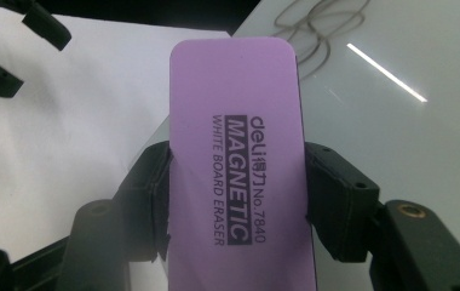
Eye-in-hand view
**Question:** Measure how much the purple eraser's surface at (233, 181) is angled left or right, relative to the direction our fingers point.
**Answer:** left by 4°

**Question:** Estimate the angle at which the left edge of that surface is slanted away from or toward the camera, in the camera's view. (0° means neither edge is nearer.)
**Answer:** toward by 1°

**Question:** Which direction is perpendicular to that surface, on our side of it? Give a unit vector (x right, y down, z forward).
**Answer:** [0.01, -0.17, -0.99]

